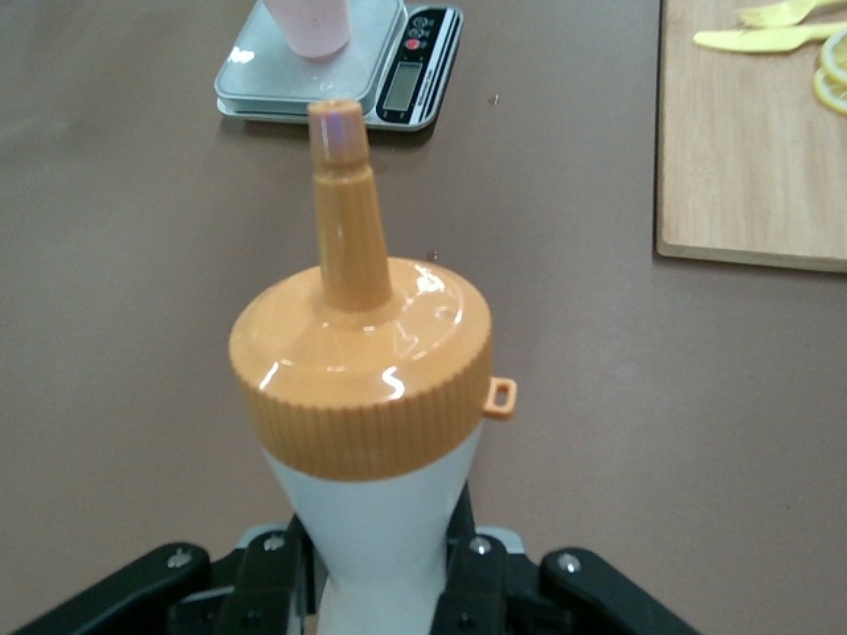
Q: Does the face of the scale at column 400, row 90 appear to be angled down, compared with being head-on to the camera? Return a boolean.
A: false
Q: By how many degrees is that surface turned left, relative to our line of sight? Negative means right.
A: 6
